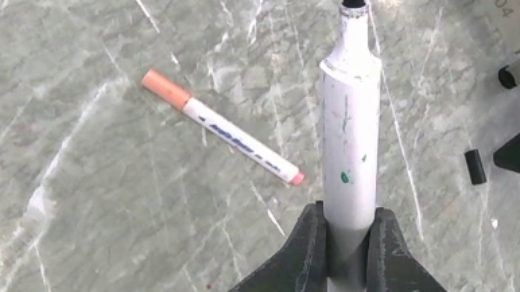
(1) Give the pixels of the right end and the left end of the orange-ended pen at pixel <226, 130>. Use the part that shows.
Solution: <302, 182> and <144, 75>
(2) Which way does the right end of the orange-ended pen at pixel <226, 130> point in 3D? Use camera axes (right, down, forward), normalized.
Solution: x=0.81, y=0.57, z=0.13
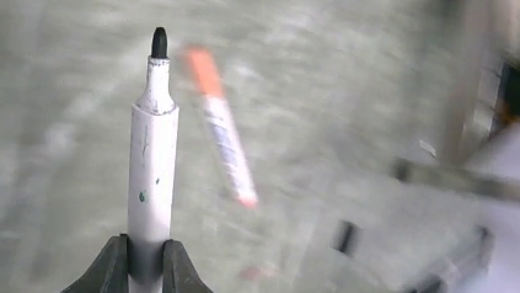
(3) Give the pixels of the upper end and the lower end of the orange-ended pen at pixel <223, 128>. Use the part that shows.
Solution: <195, 46> and <250, 207>
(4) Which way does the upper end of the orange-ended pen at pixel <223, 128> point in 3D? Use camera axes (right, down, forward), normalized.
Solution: x=-0.24, y=-0.80, z=-0.56
